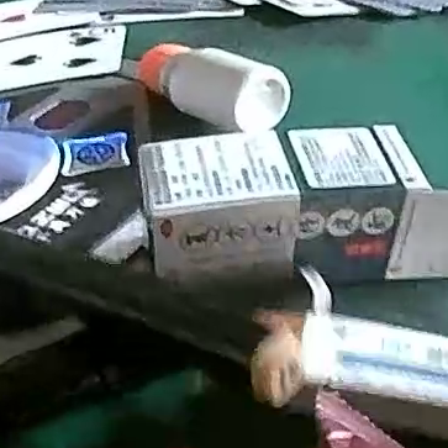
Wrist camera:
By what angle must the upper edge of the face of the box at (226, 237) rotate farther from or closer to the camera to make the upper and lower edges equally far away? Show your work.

Normal (right, down, forward): (0.17, 0.56, -0.81)
Result: Turn it farther from the camera by 35 degrees

